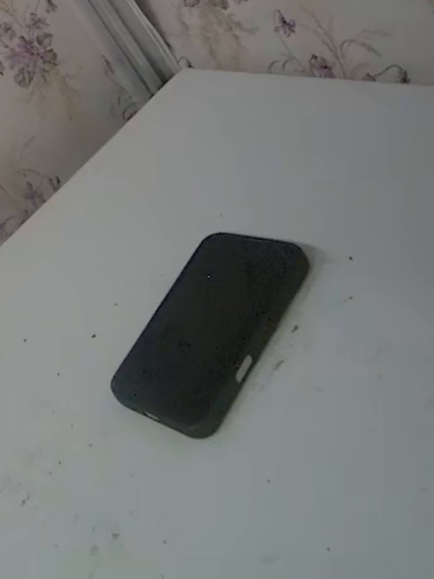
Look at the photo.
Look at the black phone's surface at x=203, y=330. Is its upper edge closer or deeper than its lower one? Deeper.
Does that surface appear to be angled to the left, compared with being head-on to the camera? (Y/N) Y
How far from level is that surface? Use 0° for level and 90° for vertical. 2 degrees.
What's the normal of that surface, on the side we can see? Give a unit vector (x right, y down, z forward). x=-0.38, y=-0.65, z=-0.66
